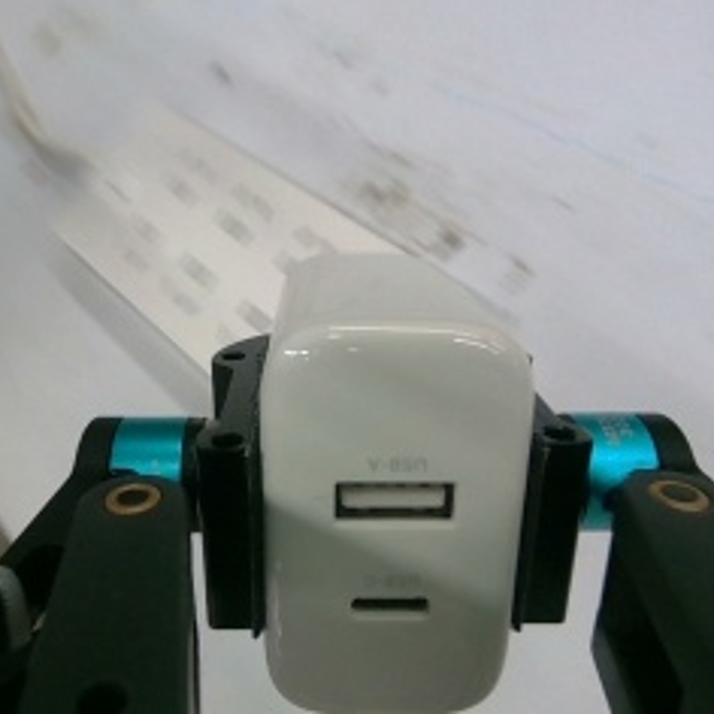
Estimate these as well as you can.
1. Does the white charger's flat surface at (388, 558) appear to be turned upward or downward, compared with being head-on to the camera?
Downward.
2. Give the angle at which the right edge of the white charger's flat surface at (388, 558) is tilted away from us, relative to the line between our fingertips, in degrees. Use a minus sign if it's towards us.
-2
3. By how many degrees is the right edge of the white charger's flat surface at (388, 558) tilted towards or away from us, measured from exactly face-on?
Away from us by 7 degrees.
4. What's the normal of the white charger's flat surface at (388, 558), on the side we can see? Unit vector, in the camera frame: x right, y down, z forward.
(0.06, 0.27, -0.96)
